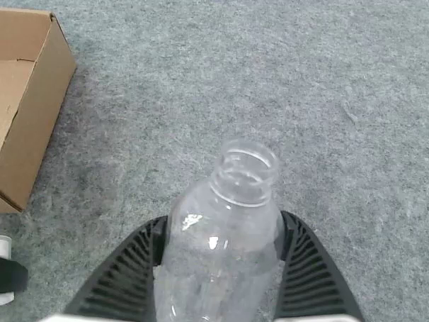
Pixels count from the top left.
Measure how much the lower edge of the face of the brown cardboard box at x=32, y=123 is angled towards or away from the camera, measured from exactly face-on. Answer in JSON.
{"direction": "away", "degrees": 4}
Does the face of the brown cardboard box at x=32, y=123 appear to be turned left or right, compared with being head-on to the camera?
right
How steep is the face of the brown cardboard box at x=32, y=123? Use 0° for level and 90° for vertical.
88 degrees
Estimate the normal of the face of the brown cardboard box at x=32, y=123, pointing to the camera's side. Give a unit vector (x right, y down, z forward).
(1.00, 0.06, 0.04)
